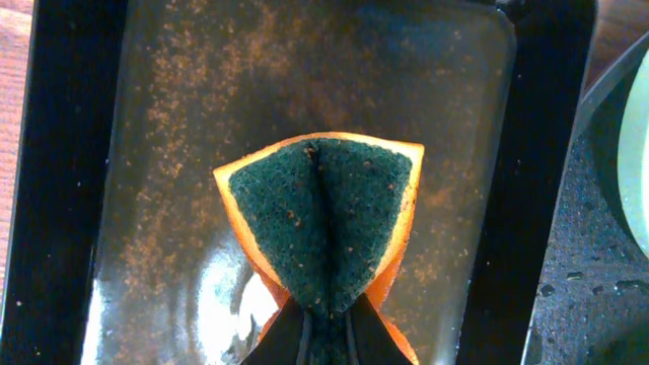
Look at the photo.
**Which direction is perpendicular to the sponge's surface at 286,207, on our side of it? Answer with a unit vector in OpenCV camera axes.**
[-0.03, -0.31, -0.95]

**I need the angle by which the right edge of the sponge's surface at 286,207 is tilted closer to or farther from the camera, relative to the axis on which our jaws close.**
Closer by 2°.

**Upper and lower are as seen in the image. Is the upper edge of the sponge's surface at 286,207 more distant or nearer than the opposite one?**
More distant.

